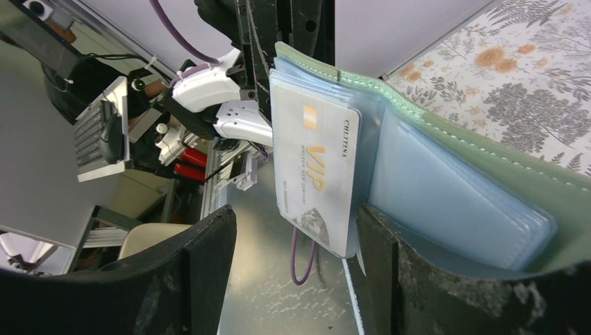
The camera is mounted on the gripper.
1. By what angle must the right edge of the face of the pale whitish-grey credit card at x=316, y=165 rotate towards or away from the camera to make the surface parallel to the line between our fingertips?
turn it 48 deg away from the camera
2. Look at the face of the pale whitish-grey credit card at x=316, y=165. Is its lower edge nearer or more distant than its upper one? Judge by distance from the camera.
more distant
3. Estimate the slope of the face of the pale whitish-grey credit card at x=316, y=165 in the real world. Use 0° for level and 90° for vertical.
50 deg
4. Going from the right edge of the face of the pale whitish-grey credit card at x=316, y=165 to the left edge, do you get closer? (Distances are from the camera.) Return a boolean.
false
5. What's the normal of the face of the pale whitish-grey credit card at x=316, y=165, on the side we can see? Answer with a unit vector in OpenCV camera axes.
[-0.76, 0.36, -0.55]
